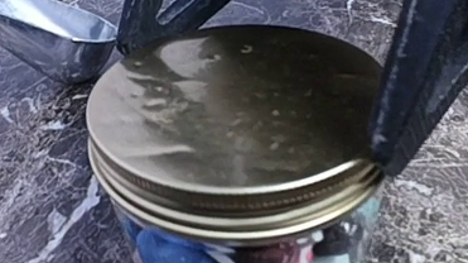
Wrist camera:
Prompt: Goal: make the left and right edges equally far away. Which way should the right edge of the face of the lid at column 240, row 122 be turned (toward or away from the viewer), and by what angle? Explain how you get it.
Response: Normal (right, down, forward): x=-0.08, y=-0.78, z=-0.62
Result: Turn it 7° away from the viewer

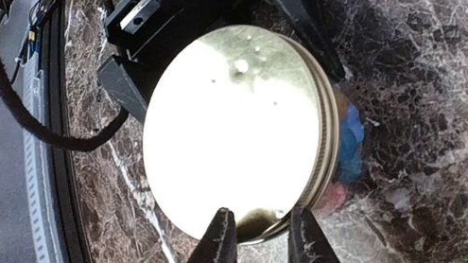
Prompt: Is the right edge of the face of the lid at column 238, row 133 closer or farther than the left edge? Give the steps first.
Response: Normal (right, down, forward): x=-0.56, y=-0.14, z=-0.82
Result: Closer

